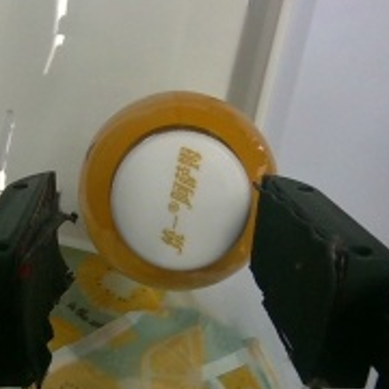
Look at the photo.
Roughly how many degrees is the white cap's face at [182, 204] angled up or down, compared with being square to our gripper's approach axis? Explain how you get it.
Normal (right, down, forward): (0.06, 0.09, -0.99)
Fingers: (-0.16, -0.30, 0.94)
Result: up by 12°
